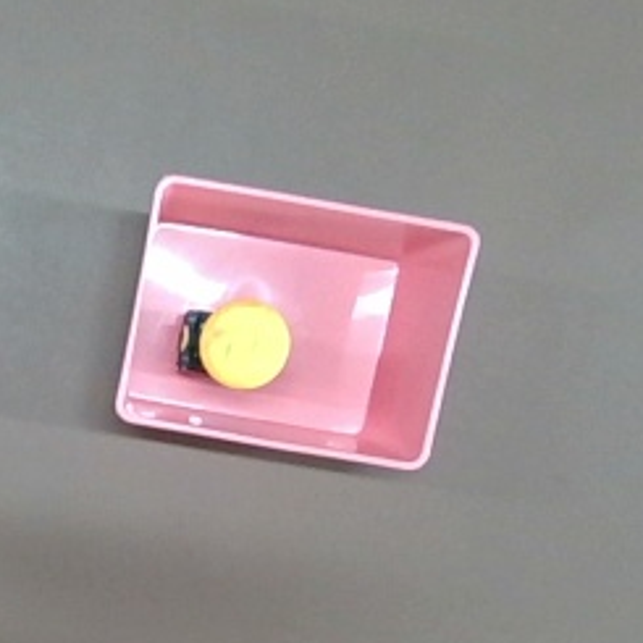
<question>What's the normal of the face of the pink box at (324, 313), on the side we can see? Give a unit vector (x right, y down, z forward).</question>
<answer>(0.29, -0.02, -0.96)</answer>
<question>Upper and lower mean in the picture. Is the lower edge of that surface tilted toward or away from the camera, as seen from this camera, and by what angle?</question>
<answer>2 degrees toward the camera</answer>
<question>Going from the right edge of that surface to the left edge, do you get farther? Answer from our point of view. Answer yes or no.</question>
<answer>no</answer>
